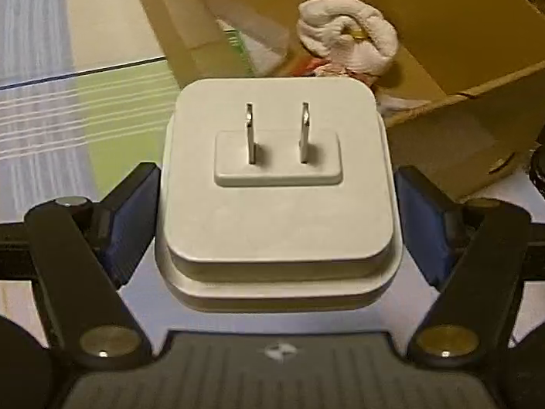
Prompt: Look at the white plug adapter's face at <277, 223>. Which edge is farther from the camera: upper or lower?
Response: Upper.

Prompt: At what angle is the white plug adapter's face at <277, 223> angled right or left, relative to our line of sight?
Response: 0°.

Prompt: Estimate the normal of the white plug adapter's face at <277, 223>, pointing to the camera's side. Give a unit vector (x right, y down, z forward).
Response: (-0.01, -0.53, -0.85)

